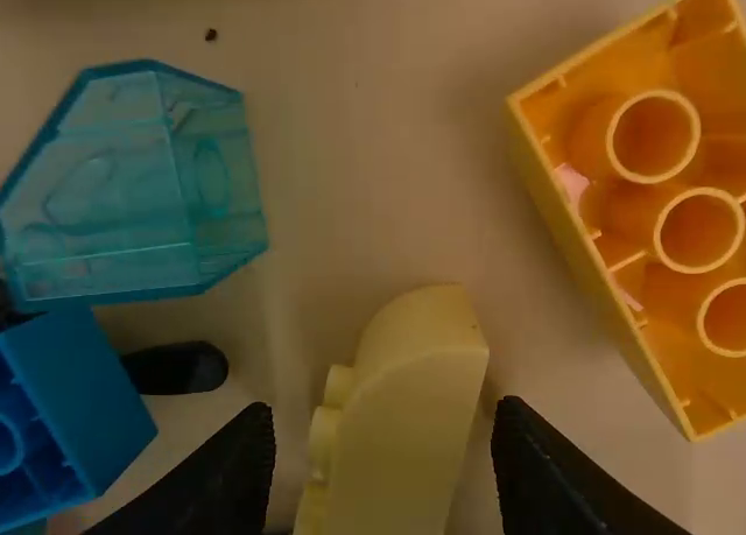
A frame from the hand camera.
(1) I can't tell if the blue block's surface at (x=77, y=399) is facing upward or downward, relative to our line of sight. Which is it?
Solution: Up.
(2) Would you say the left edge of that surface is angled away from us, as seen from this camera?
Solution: No.
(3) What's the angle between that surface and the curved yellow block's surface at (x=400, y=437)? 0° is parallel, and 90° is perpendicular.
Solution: 89 deg.
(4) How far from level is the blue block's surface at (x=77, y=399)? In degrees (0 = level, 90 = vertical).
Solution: 89 deg.
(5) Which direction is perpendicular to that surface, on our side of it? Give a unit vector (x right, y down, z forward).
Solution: x=0.96, y=-0.22, z=-0.16
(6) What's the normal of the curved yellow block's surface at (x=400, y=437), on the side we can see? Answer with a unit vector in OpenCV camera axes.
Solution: x=-0.07, y=0.29, z=-0.95
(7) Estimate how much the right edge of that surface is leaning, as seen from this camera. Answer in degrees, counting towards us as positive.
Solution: 1
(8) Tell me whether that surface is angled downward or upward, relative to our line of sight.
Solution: Down.
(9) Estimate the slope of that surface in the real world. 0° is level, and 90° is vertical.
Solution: 3 deg.
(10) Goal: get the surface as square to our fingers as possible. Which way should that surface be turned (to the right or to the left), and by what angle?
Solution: Turn it 3 deg right.
